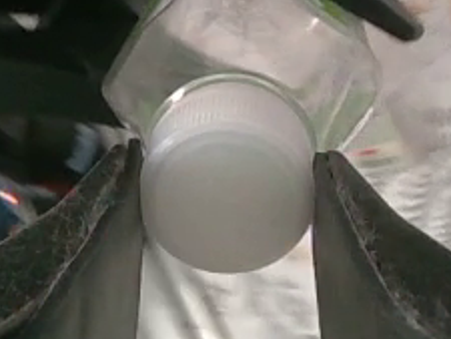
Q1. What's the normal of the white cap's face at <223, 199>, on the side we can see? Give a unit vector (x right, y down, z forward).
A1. [0.06, 0.42, -0.91]

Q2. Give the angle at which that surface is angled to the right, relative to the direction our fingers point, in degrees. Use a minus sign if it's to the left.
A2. 6

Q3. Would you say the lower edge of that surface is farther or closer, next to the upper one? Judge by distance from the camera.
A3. farther

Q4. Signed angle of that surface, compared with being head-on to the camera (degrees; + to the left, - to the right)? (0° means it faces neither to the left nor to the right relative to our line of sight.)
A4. -4

